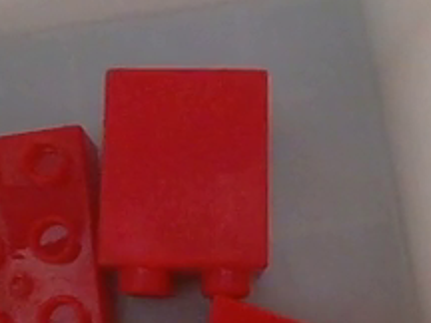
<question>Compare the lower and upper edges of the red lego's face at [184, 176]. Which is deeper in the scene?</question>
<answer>The upper edge.</answer>
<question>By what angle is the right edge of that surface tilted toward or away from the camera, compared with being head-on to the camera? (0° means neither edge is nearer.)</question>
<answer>4 degrees toward the camera.</answer>
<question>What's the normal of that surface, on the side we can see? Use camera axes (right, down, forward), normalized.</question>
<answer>x=-0.03, y=-0.20, z=-0.98</answer>
